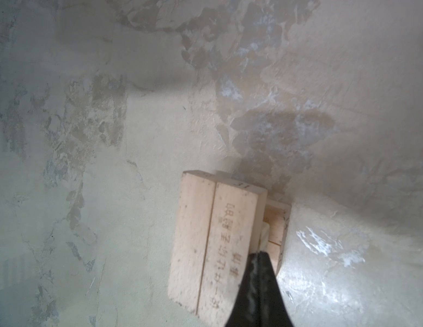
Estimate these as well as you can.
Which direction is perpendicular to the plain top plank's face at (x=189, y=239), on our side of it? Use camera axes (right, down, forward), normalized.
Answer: [-0.62, 0.02, -0.78]
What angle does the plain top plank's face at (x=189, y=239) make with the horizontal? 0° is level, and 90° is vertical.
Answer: 2 deg
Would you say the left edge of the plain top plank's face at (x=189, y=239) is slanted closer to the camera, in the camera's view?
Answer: No
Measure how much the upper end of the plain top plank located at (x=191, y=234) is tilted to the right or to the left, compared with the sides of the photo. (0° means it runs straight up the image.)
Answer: To the right by 8 deg
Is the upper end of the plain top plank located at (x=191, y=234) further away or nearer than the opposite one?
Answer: Nearer
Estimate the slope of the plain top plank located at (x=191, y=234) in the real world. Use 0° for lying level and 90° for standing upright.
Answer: 1 deg
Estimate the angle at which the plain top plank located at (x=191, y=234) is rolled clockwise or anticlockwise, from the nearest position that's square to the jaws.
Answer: Clockwise by 11 deg
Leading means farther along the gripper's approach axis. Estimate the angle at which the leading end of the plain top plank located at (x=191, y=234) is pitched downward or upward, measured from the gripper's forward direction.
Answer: Upward by 68 deg
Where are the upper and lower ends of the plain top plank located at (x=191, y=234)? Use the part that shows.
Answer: (x=200, y=170) and (x=179, y=315)
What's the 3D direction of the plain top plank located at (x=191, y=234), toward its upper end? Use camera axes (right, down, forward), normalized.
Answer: [0.15, -0.98, -0.14]
